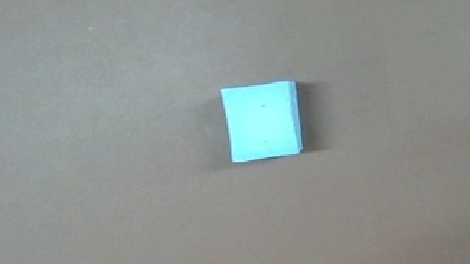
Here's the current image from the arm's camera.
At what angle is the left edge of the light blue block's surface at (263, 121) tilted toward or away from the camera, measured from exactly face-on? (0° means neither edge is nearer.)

5° away

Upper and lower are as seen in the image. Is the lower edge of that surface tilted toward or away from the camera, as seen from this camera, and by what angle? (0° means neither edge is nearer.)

3° away

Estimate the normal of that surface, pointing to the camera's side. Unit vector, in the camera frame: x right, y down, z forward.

[-0.14, 0.06, -0.99]

